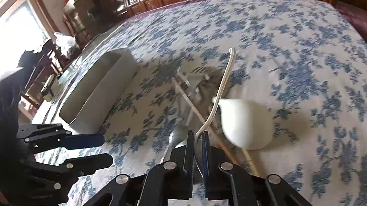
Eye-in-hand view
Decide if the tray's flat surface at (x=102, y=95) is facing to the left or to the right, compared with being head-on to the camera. To the right.
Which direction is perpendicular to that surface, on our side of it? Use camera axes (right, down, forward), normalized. (0.87, 0.10, -0.48)
